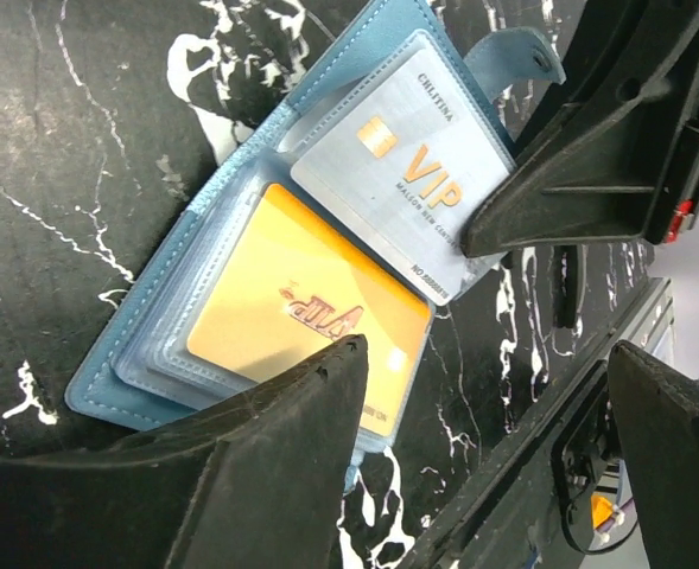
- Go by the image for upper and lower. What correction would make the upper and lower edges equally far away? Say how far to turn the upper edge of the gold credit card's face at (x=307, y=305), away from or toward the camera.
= Turn it away from the camera by 3 degrees
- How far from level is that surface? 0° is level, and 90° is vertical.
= 1 degree
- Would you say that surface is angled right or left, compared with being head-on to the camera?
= Right
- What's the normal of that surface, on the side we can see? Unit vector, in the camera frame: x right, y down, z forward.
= (0.69, 0.01, -0.73)
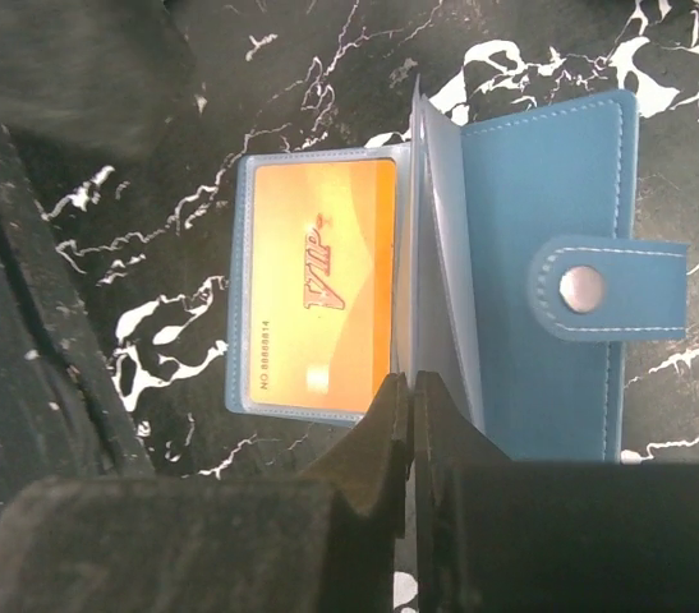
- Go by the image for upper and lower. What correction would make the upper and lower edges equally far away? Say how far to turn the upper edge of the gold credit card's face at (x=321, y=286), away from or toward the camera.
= Turn it toward the camera by 3 degrees
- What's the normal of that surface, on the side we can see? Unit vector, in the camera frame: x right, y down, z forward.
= (-0.41, -0.02, -0.91)
